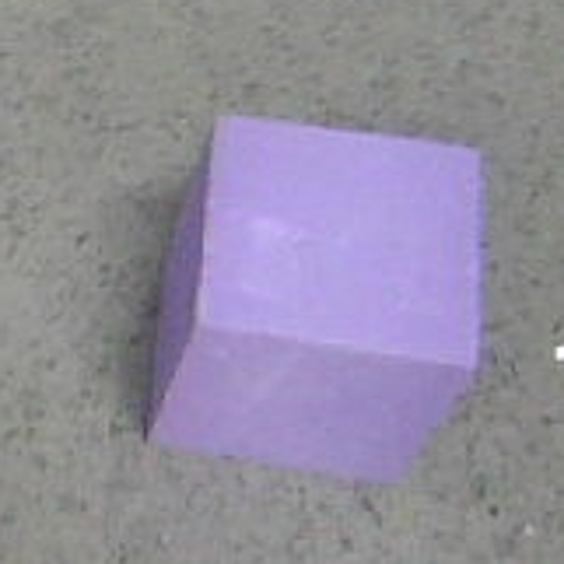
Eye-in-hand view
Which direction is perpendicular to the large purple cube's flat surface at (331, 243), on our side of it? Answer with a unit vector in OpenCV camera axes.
[0.26, -0.52, -0.81]
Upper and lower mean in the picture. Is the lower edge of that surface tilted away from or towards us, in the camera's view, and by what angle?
34° towards us
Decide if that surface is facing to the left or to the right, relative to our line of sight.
To the right
